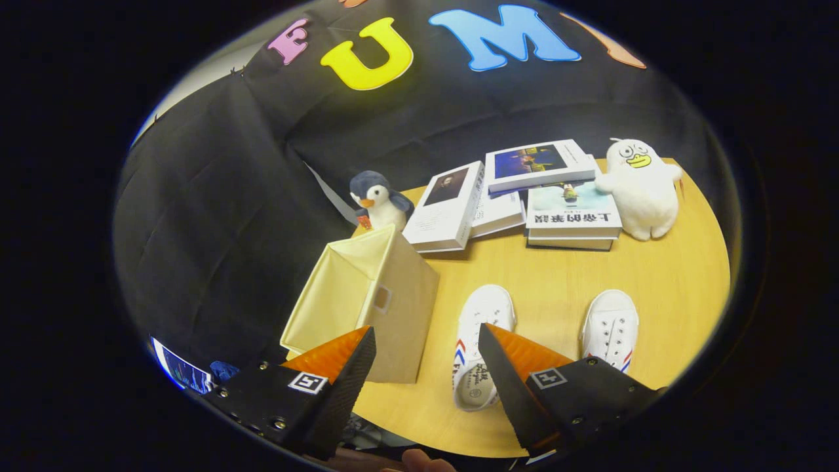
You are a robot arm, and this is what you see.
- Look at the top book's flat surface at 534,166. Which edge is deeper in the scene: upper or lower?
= upper
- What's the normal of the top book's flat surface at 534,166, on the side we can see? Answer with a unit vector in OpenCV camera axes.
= [-0.52, -0.60, -0.61]
